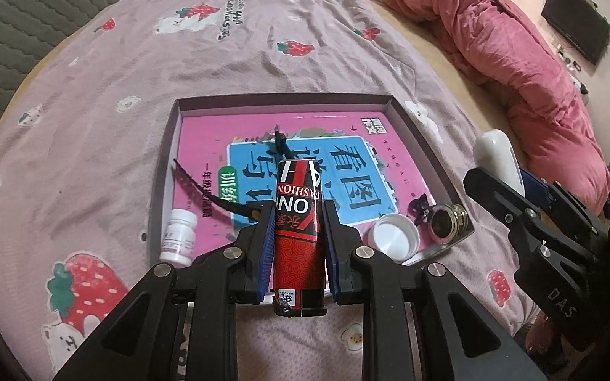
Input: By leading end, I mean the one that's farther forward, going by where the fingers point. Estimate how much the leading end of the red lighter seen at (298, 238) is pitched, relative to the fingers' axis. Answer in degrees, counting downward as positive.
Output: -41
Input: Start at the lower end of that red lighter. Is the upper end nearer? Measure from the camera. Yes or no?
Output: No.
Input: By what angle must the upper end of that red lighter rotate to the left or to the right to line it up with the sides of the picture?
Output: Turn it to the right by 1 degree.
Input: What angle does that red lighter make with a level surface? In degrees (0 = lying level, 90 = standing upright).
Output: 4 degrees.
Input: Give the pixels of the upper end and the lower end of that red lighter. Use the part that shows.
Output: (298, 159) and (300, 316)
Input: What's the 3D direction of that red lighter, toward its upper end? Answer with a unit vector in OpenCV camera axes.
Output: (-0.02, -0.92, 0.39)
